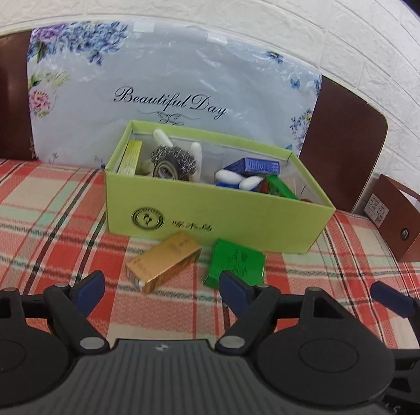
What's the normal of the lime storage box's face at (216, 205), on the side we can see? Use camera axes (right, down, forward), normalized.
(0.10, 0.64, -0.76)
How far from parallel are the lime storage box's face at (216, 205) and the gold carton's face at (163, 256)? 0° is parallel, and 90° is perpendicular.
90 deg
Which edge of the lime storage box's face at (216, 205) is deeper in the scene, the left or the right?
the right edge
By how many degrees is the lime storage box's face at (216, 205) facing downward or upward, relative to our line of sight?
downward by 40 deg
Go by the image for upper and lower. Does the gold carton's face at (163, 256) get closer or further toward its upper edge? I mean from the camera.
further
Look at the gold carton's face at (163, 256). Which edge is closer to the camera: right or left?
the left edge
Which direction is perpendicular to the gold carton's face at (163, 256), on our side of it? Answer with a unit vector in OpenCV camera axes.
(0.26, -0.75, -0.60)
